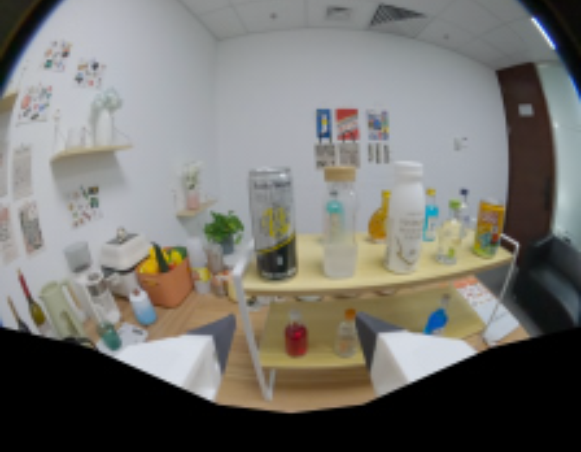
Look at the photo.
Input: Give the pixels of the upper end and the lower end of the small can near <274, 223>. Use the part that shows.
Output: <269, 168> and <279, 279>
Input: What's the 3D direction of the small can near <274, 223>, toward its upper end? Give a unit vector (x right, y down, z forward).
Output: [-0.07, -0.94, -0.32]
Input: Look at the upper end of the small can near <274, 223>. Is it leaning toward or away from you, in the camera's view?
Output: Toward me
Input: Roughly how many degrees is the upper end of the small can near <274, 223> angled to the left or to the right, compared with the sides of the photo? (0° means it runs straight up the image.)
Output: 5° to the left
